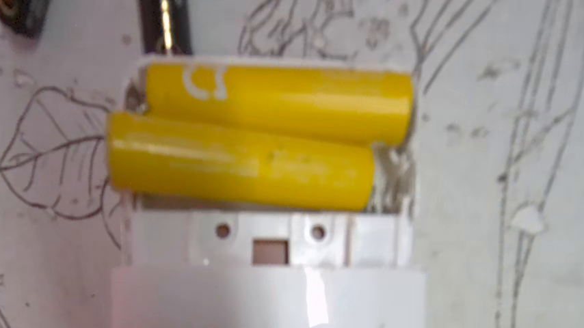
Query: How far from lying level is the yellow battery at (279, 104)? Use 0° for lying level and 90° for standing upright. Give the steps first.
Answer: Ends: right (410, 120); left (145, 88)
Axis, left to right (right, down, forward): [0.99, 0.11, 0.08]
Up: [-0.26, -0.07, -0.96]
Result: 20°
